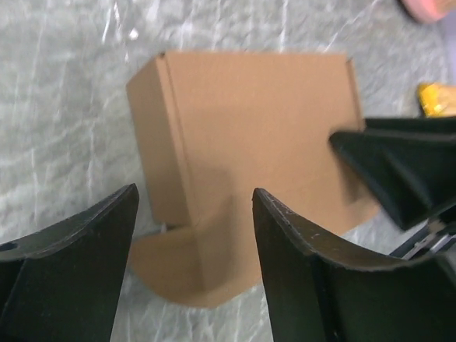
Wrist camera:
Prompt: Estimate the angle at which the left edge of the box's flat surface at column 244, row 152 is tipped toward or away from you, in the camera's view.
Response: toward by 41°

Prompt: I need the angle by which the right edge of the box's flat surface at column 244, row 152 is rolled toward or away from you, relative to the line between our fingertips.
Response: away by 34°

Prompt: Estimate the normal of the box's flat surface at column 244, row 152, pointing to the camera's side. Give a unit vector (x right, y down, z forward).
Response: [0.61, -0.05, -0.79]

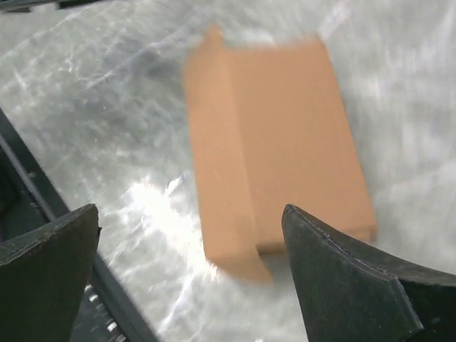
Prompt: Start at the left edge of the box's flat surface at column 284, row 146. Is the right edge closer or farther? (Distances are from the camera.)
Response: farther

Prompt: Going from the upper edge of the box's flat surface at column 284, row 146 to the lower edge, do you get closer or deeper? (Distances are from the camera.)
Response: closer

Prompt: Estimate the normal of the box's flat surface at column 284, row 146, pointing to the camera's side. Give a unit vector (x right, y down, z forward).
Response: [0.11, -0.28, -0.95]

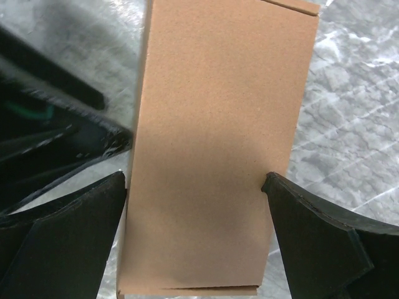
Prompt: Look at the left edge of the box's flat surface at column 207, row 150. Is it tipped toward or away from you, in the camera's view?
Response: toward

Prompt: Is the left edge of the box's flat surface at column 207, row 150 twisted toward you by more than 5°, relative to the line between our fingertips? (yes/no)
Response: yes

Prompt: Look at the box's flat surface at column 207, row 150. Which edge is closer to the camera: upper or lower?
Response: upper

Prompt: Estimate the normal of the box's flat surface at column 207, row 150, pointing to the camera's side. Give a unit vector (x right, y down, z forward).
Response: [0.22, 0.20, -0.96]

